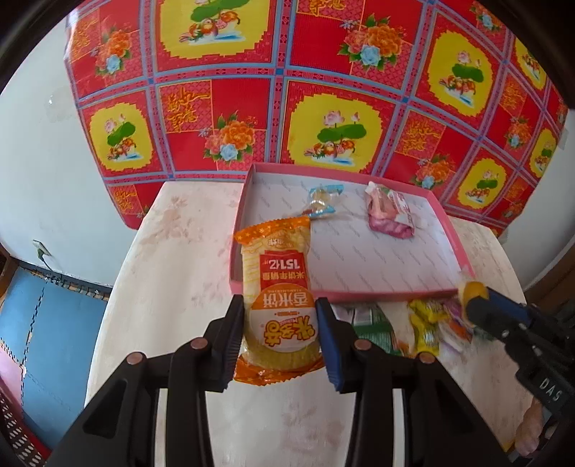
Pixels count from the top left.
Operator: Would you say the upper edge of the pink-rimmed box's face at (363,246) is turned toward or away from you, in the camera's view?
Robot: away from me
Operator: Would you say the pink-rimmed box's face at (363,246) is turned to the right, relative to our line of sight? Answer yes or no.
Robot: yes
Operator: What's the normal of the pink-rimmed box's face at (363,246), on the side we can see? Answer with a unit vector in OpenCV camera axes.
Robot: (0.12, -0.63, -0.77)
